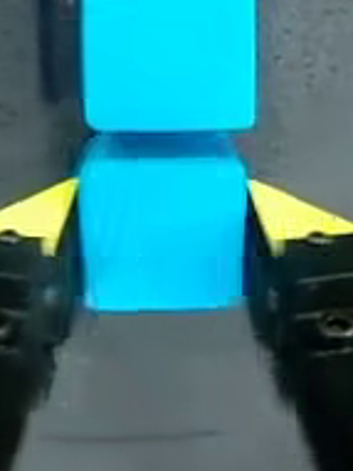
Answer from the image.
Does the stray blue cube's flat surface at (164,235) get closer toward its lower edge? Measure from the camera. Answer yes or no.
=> no
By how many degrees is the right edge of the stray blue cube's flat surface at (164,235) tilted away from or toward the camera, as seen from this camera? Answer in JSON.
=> {"direction": "away", "degrees": 3}
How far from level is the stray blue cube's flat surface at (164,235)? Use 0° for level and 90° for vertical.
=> 3 degrees
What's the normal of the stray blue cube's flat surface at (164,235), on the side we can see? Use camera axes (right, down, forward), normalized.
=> (0.07, 0.34, -0.94)
